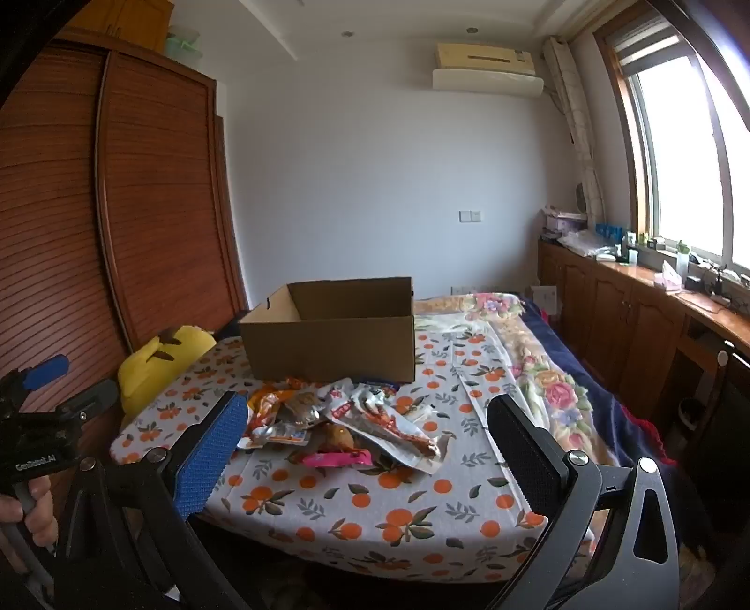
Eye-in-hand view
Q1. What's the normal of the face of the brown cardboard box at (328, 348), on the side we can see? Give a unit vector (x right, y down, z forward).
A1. x=-0.09, y=0.39, z=-0.92

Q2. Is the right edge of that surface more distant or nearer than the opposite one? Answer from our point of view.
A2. Nearer

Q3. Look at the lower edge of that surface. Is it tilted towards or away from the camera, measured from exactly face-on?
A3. Away from the camera

